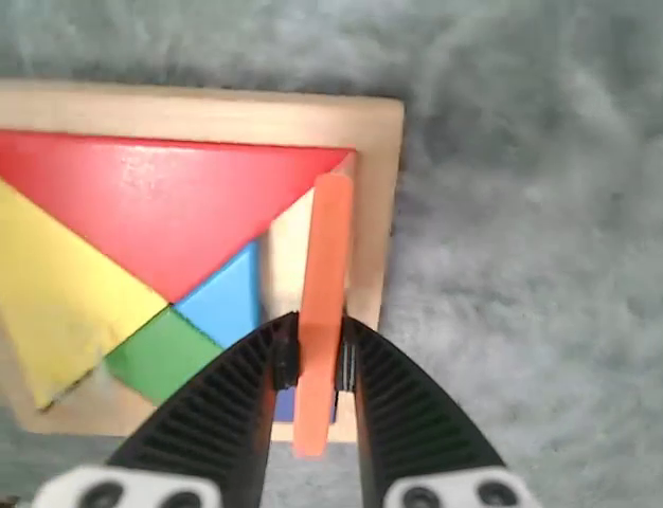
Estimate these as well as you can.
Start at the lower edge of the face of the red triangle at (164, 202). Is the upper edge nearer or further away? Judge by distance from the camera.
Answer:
Nearer
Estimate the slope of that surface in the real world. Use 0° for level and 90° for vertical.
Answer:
2°
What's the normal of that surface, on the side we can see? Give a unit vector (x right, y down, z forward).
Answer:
(-0.03, 0.49, -0.87)
